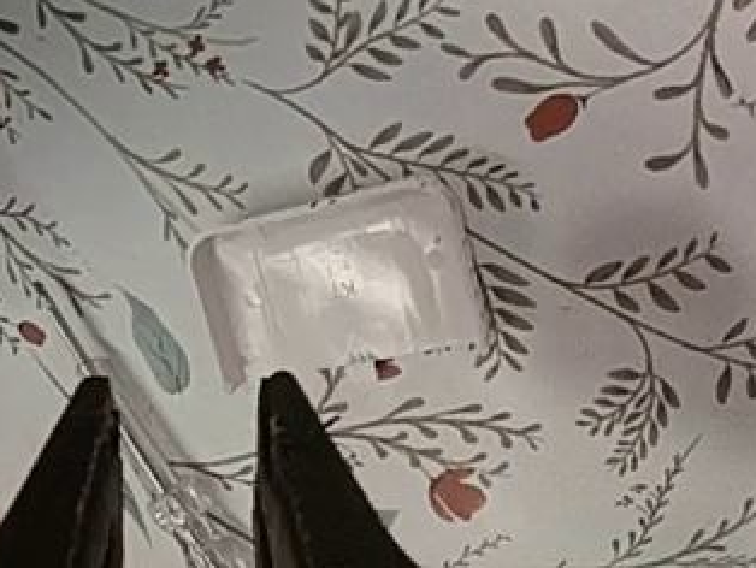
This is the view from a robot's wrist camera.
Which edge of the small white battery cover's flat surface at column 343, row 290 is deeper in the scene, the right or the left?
Left.

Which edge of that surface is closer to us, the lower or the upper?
Upper.

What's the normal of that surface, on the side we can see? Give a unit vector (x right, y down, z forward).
(-0.23, 0.20, -0.95)

